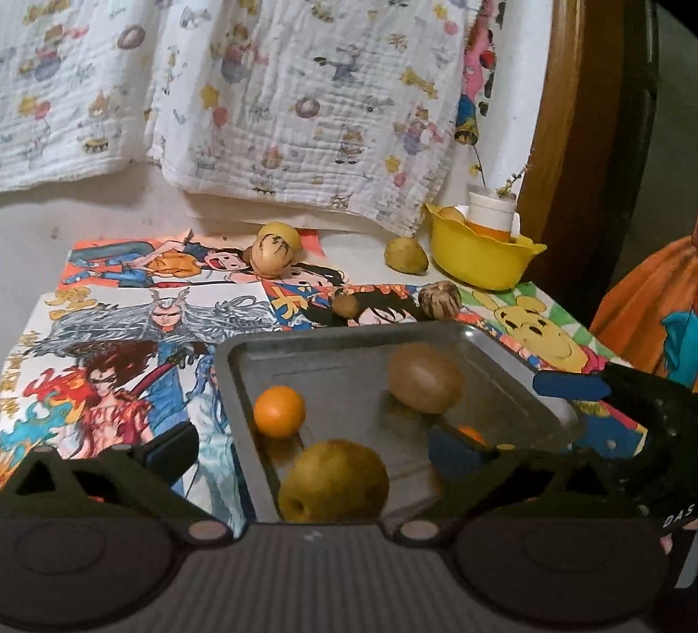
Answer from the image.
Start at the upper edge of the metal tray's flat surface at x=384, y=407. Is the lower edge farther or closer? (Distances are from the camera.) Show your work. Normal (right, down, forward): [0.20, -0.86, -0.47]
Result: Closer.
